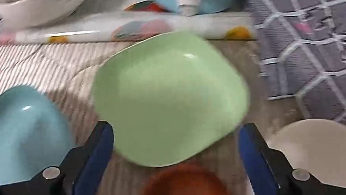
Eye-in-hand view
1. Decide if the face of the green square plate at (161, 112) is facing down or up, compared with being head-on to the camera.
Up
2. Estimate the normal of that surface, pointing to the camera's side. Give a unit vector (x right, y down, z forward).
[-0.05, -0.52, -0.85]
